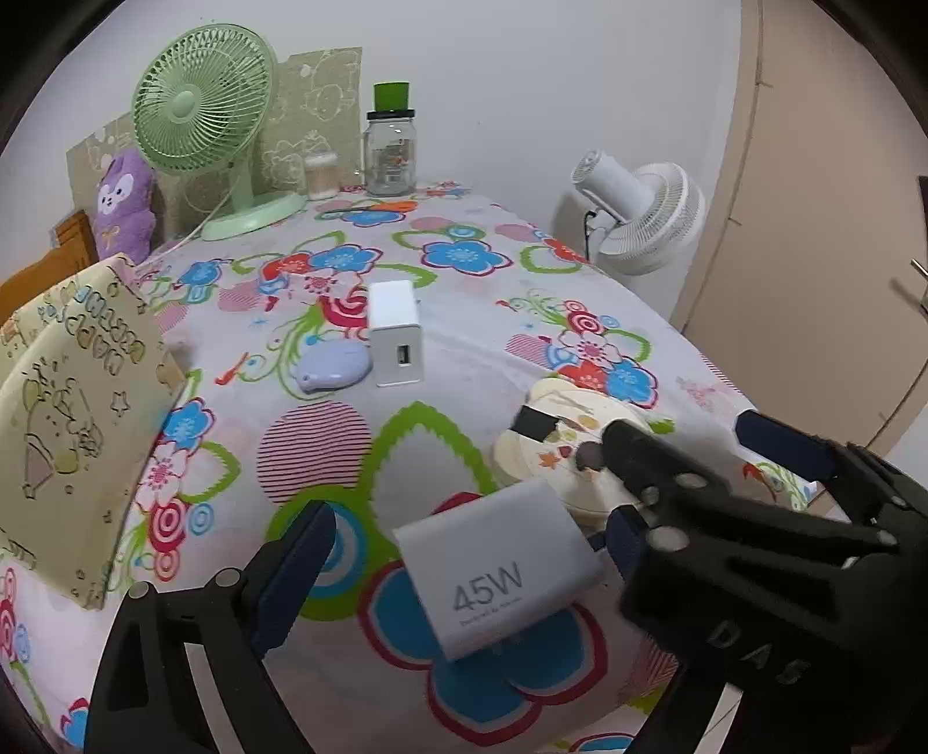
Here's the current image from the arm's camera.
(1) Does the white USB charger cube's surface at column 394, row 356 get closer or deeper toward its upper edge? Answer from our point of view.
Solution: Closer.
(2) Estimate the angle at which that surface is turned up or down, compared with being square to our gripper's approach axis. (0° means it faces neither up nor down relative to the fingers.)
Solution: Down by 31 deg.
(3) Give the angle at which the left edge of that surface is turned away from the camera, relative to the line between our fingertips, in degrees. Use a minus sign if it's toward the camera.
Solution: -13
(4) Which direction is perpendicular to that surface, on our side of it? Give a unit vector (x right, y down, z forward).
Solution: (0.23, 0.65, -0.73)
